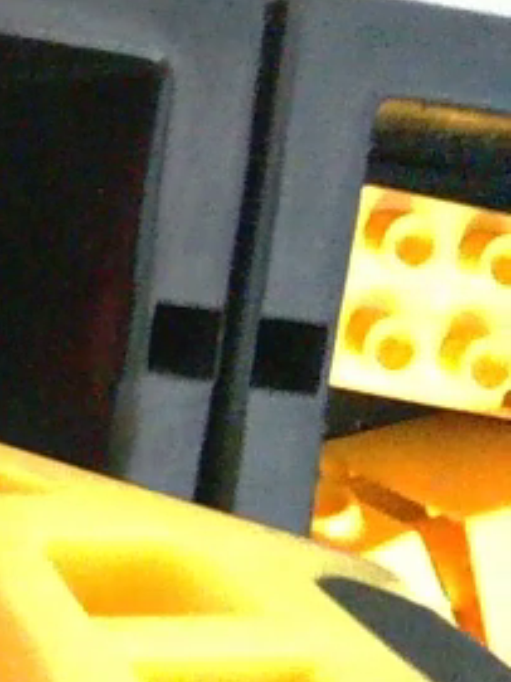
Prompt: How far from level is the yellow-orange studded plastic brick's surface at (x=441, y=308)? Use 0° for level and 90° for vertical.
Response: 2°

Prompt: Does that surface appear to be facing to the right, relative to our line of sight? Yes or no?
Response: yes

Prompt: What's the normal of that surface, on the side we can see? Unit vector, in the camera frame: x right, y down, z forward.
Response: x=0.53, y=0.21, z=-0.82

